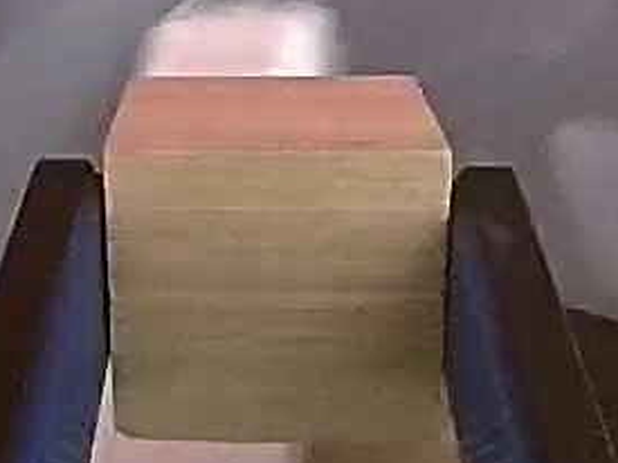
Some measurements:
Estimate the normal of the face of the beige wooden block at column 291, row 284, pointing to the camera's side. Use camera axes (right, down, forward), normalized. (0.02, 0.39, -0.92)
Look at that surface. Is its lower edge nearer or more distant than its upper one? More distant
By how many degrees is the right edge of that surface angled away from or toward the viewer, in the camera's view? 0°
